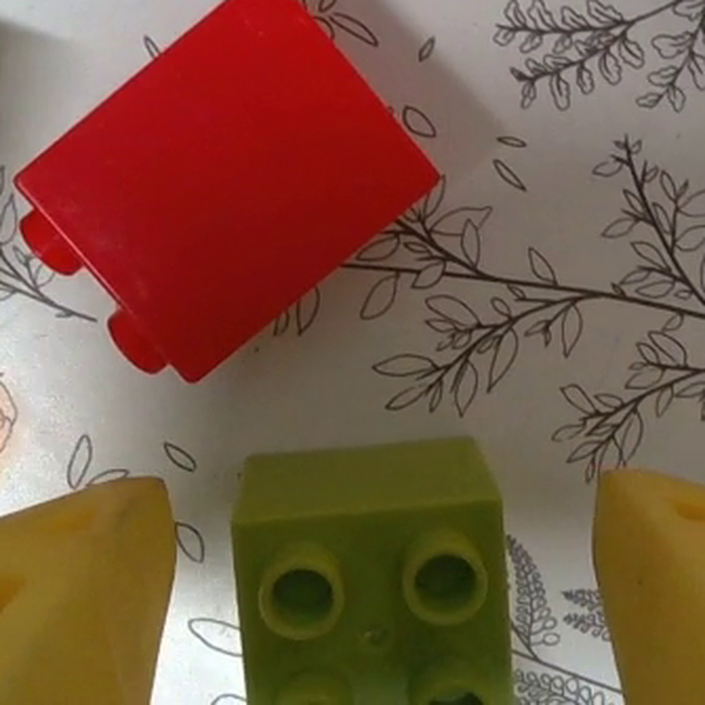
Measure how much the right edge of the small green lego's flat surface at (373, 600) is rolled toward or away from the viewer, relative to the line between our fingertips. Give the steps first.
Normal (right, down, forward): x=0.00, y=0.25, z=-0.97
Line between the fingertips: x=1.00, y=-0.01, z=-0.03
Result: Away by 1 degree

